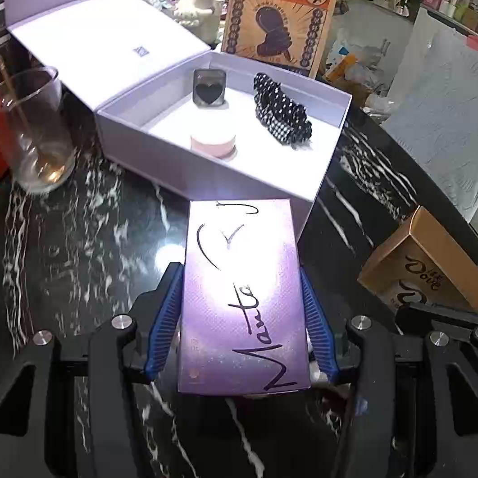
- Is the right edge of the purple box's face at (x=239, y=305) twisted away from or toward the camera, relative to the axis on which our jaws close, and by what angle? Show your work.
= Normal (right, down, forward): (0.01, -0.46, -0.89)
Line between the fingertips: (1.00, 0.00, 0.01)
Result: 0°
